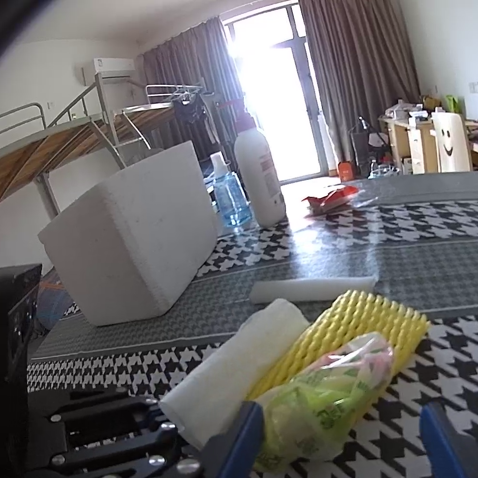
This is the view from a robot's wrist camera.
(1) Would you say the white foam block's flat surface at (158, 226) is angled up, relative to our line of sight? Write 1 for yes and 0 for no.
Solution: 1
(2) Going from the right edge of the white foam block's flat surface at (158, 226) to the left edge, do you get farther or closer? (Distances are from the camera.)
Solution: closer
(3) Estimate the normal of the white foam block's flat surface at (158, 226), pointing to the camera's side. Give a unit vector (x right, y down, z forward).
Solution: x=0.87, y=-0.16, z=-0.46
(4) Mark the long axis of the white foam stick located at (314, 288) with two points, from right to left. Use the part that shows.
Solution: (379, 283) and (249, 295)
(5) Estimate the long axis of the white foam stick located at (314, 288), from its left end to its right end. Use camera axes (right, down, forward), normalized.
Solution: x=0.84, y=-0.16, z=-0.52
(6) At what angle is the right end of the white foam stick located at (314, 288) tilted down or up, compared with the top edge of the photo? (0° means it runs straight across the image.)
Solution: up by 5 deg
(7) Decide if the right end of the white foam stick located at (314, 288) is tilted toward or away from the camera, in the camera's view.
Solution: toward the camera
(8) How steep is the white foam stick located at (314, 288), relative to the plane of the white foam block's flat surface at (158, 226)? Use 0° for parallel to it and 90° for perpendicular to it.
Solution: 87 deg
